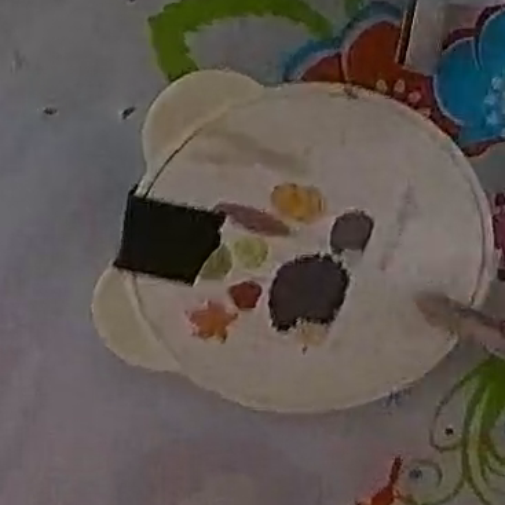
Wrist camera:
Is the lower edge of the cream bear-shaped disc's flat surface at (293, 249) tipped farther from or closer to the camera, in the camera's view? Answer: Farther.
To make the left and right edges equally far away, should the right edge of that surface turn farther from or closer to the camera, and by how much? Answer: Turn it closer to the camera by 2 deg.
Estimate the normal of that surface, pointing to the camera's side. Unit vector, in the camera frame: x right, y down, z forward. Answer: [-0.01, 0.27, -0.96]
